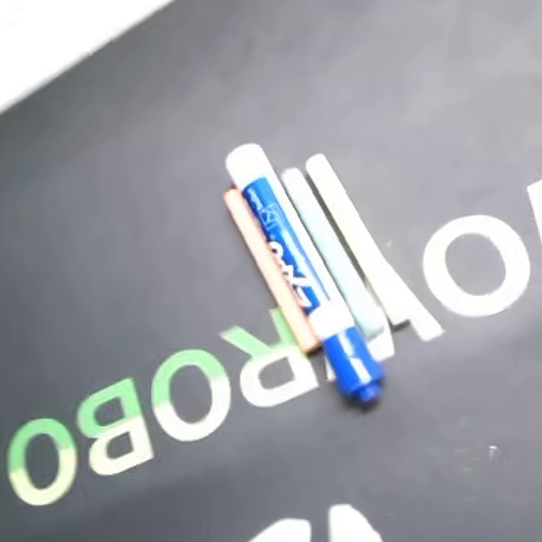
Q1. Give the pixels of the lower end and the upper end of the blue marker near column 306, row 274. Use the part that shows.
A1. column 370, row 400 and column 240, row 146

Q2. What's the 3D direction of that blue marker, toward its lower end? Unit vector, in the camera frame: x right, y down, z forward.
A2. x=0.42, y=0.85, z=-0.32

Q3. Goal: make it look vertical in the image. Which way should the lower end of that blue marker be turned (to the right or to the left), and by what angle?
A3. turn it 27° to the left

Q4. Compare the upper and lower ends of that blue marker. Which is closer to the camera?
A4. the lower end

